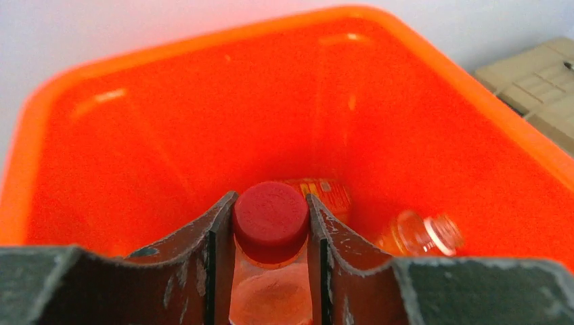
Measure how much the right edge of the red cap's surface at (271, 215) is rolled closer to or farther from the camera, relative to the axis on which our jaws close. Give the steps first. Normal (right, down, forward): [0.06, -0.63, -0.78]
Line between the fingertips: [1.00, 0.01, 0.00]
Result: 3 deg farther from the camera
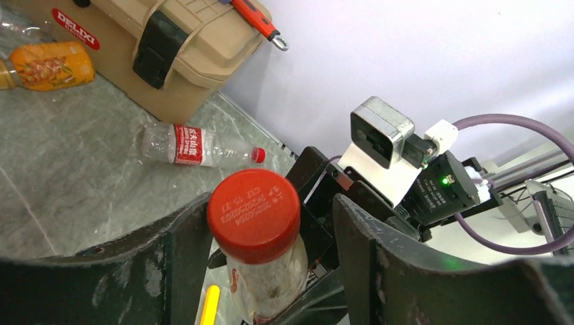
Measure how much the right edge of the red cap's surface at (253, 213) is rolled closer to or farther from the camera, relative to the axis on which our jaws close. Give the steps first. Normal (right, down, forward): [-0.02, -0.52, -0.85]
Line between the fingertips: [1.00, 0.01, 0.00]
Result: 1 deg closer to the camera
